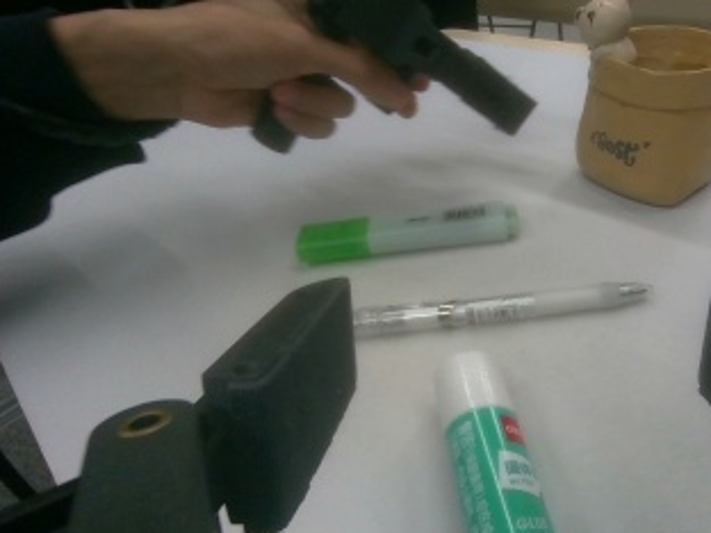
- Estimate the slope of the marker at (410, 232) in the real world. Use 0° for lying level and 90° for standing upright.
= 1 degree.
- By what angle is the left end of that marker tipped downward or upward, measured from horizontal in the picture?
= Down by 7 degrees.
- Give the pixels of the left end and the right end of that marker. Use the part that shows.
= (296, 246) and (518, 219)
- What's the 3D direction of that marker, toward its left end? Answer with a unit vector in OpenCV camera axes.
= (-0.97, 0.12, 0.21)
